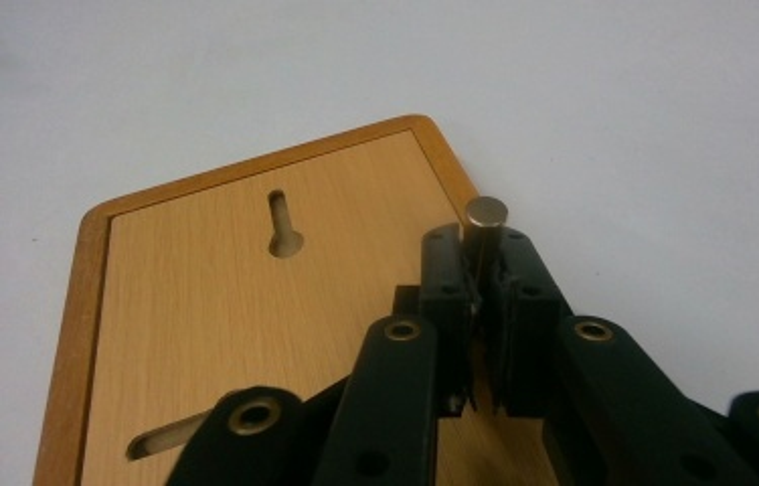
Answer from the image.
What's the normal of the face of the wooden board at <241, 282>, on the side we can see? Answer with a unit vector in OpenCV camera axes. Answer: (-0.15, -0.60, -0.79)
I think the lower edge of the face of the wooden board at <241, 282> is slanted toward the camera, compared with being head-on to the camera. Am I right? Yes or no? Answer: yes
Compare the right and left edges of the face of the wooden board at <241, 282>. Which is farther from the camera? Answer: the left edge
